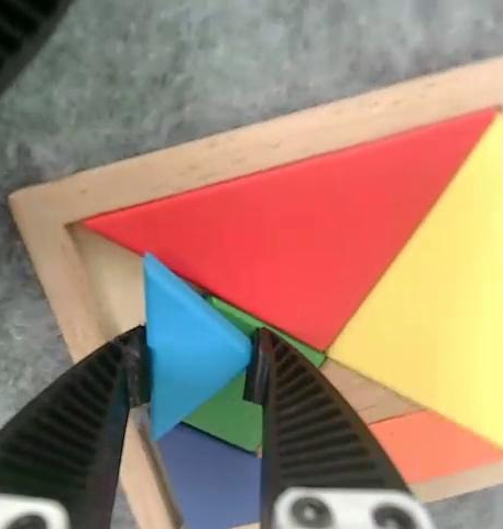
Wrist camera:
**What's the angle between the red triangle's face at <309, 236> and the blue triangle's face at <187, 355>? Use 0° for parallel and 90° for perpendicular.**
11°

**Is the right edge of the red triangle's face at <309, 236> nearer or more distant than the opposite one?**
more distant

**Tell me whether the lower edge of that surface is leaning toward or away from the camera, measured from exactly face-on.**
away

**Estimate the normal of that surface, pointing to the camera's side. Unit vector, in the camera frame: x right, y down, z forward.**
(0.20, 0.34, -0.92)

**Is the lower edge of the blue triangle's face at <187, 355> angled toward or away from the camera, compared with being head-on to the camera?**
away

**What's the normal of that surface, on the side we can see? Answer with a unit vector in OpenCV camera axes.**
(0.01, 0.37, -0.93)

